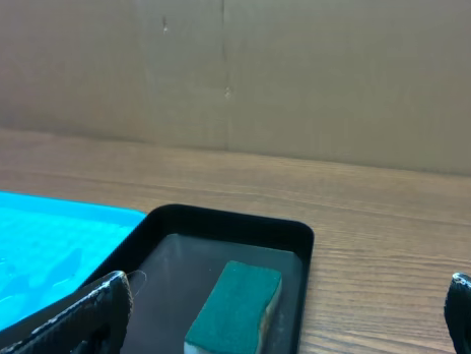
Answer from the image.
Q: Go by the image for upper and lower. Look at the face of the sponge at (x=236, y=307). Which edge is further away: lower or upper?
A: The upper edge
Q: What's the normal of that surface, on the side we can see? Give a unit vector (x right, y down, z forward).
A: [0.02, -0.88, -0.47]
